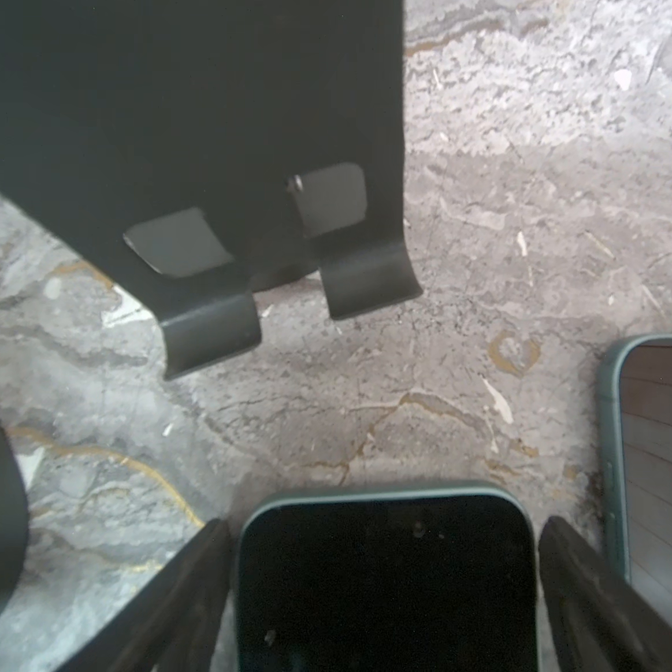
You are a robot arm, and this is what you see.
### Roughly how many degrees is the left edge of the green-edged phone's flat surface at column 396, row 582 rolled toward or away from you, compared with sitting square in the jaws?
3° toward

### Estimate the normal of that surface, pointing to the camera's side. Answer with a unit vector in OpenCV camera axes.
x=-0.07, y=-0.01, z=-1.00

